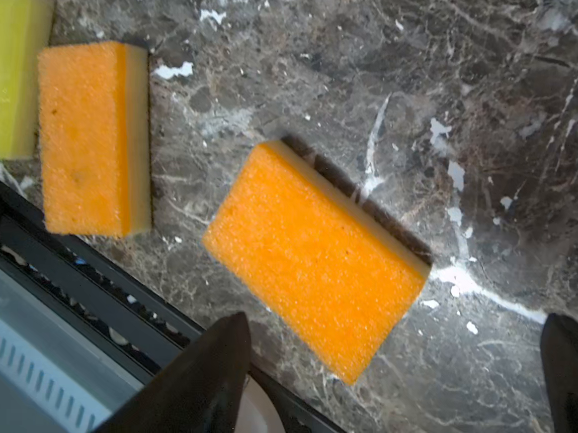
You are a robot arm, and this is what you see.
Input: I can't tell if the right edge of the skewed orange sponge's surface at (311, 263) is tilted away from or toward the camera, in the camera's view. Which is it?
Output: Toward
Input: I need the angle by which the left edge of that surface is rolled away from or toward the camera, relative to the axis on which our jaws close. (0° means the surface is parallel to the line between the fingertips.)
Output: 14 degrees away
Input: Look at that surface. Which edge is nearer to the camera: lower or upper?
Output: Upper
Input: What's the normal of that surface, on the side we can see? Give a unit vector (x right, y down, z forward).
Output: x=-0.50, y=0.18, z=-0.84
